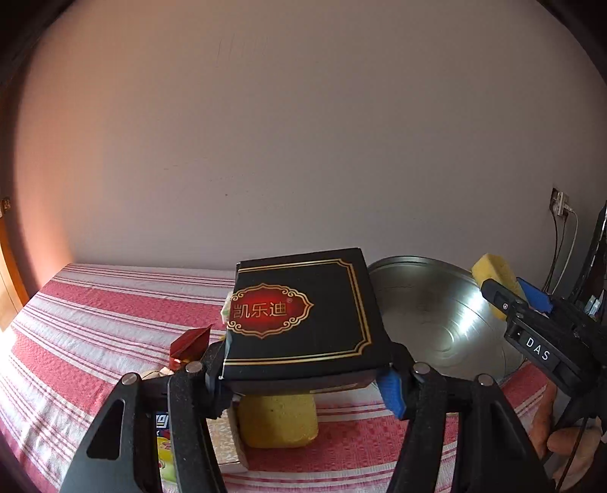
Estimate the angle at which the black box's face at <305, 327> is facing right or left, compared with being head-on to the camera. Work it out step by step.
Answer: Normal (right, down, forward): x=-0.06, y=-0.76, z=-0.65
Result: Left by 3°
